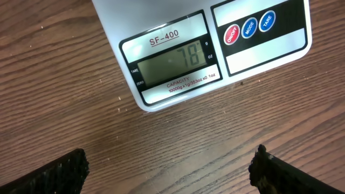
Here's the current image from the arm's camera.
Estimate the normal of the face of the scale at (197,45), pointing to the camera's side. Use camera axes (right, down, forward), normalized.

[0.06, 0.29, -0.95]

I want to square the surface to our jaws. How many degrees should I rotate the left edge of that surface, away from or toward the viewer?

turn it 4 degrees away from the viewer

